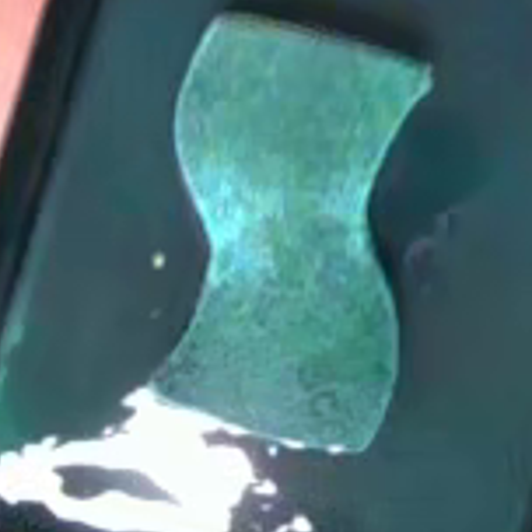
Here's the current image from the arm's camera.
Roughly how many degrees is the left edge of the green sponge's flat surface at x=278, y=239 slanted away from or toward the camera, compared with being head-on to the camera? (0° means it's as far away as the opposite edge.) 7° away
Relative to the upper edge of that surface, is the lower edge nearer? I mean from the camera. No
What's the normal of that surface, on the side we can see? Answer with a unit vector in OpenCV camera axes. (-0.12, 0.25, -0.96)
